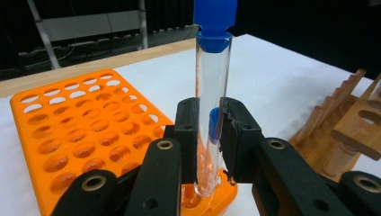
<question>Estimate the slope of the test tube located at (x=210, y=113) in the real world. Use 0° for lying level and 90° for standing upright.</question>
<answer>80 deg.</answer>
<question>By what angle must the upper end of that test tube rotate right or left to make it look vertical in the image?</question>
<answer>Turn it 3 deg left.</answer>
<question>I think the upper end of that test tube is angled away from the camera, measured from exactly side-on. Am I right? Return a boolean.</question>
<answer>False</answer>
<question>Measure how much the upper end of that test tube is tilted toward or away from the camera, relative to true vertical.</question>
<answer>8 deg away from the camera.</answer>
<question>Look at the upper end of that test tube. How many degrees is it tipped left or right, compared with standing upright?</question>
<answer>6 deg left.</answer>
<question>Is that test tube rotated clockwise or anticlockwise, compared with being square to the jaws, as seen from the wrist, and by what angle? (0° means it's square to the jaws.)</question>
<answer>0 deg.</answer>
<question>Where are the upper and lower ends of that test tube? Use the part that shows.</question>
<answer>(x=215, y=32) and (x=205, y=196)</answer>
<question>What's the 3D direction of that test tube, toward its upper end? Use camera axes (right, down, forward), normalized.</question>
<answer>x=0.00, y=-0.87, z=-0.49</answer>
